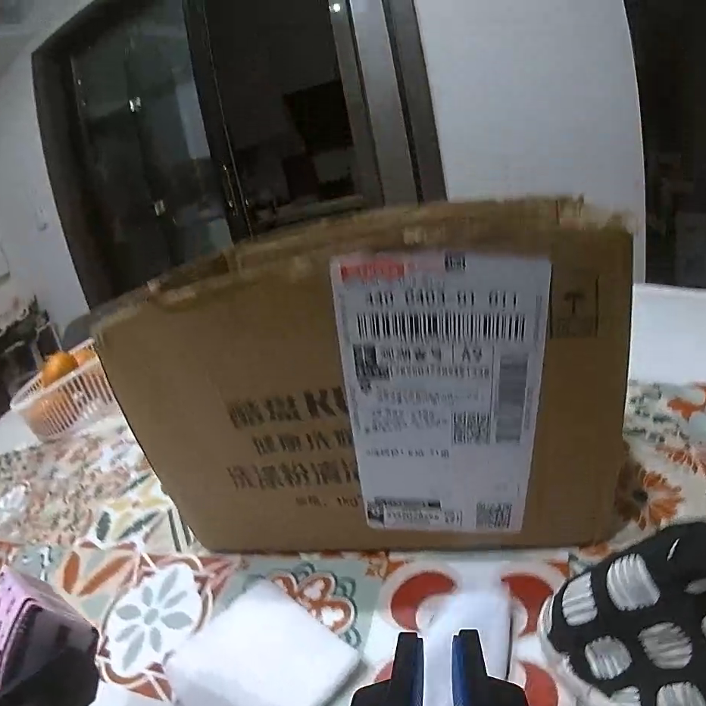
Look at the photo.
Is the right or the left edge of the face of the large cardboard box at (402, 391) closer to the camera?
Right

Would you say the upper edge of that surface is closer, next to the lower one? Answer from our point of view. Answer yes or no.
Yes

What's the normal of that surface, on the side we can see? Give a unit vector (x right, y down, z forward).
(-0.23, 0.42, -0.88)

